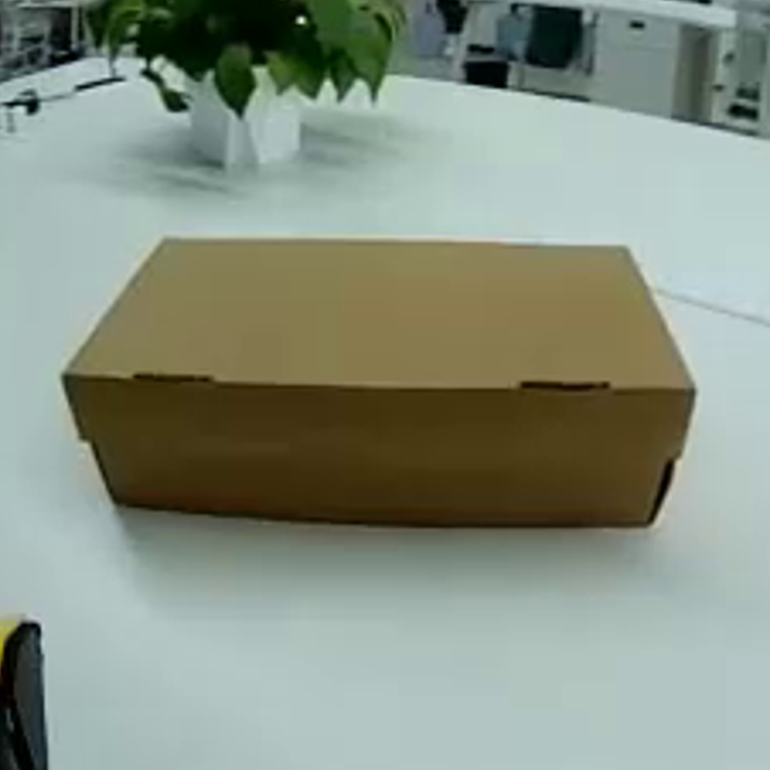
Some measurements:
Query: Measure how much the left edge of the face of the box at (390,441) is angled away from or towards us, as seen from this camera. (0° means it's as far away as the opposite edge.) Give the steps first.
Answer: Normal (right, down, forward): x=-0.08, y=0.61, z=-0.79
Result: away from us by 6 degrees
